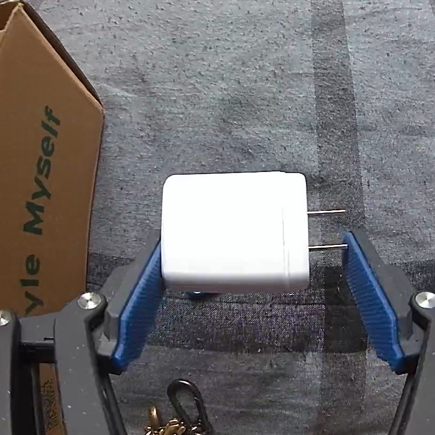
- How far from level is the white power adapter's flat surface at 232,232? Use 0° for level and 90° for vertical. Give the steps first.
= Normal (right, down, forward): x=-0.14, y=-0.18, z=-0.97
Up: x=-0.12, y=-0.12, z=-0.99
Result: 4°
